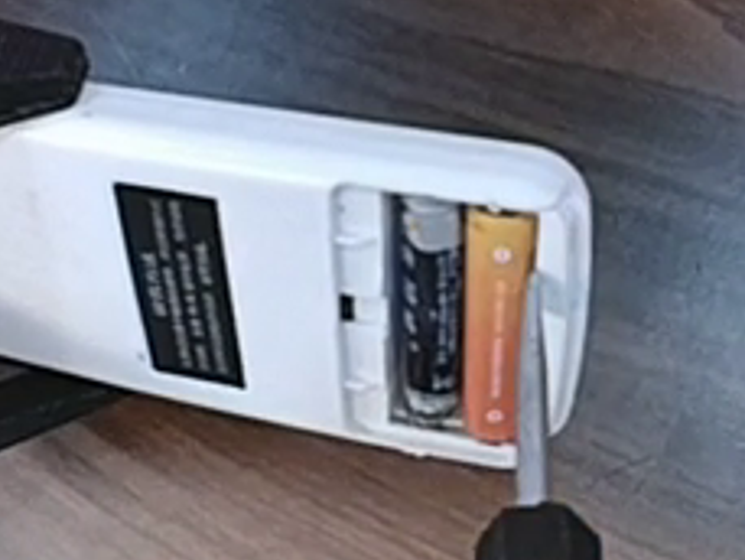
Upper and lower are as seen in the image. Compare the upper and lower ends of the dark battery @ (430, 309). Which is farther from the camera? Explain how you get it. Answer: Ends: upper (430, 196); lower (430, 421)
Axis, lower to upper (right, down, forward): [-0.03, -0.78, -0.63]
Result: the lower end
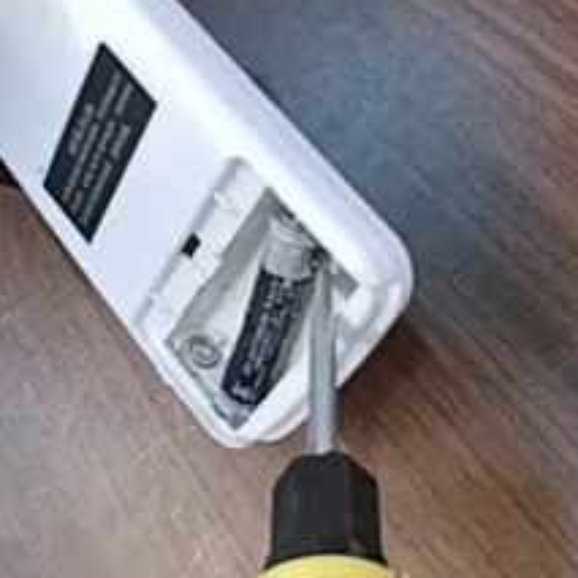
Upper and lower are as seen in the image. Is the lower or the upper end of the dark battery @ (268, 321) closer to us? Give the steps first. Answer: Ends: lower (233, 423); upper (303, 218)
Axis, upper to lower (right, down, forward): [-0.28, 0.79, 0.55]
Result: the upper end
